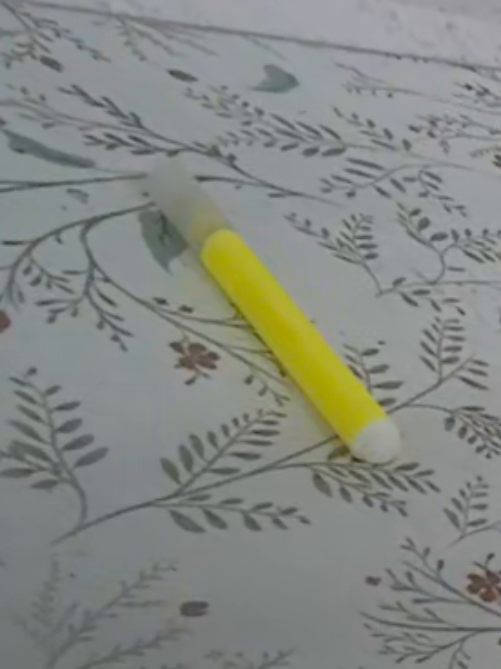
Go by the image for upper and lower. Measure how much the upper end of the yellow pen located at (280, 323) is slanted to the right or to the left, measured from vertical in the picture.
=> 39° left
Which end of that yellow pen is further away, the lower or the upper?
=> upper
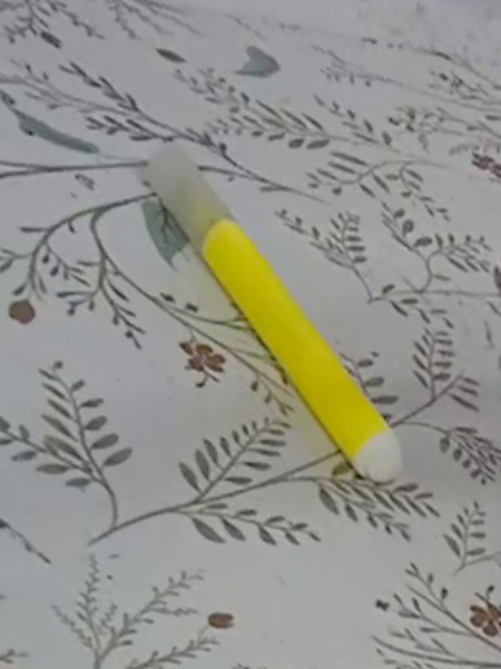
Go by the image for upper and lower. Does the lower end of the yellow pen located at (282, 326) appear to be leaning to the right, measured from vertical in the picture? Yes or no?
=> yes
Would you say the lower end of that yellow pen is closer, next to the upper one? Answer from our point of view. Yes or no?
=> yes
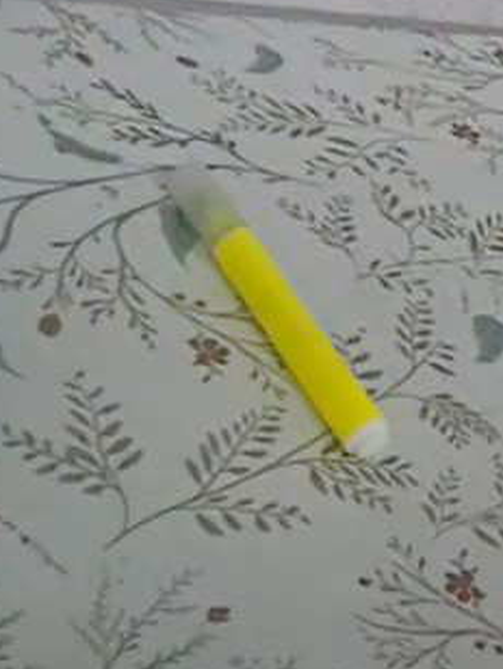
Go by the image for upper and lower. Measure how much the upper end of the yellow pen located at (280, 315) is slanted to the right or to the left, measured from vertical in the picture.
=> 35° left
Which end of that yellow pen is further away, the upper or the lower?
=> upper
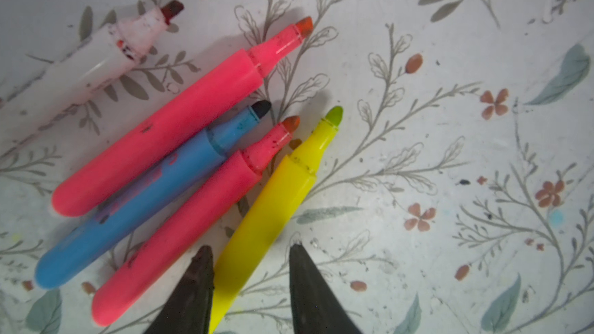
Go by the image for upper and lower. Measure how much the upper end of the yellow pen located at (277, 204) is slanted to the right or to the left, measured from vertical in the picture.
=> 33° right
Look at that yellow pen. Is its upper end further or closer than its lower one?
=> closer
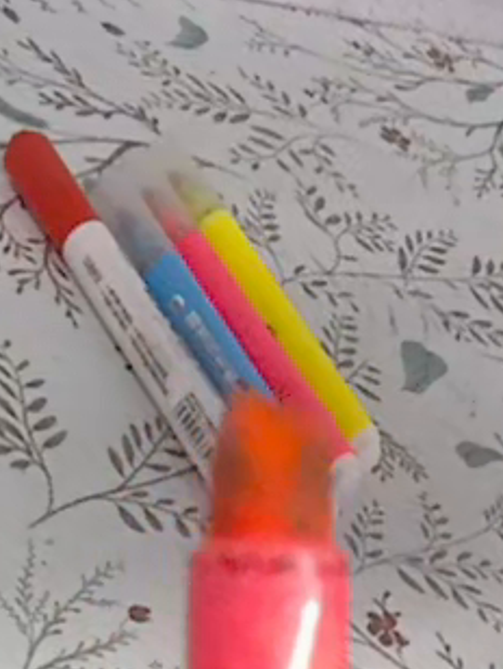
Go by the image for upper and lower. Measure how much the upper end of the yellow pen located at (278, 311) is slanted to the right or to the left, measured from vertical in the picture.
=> 35° left
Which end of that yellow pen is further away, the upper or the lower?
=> upper
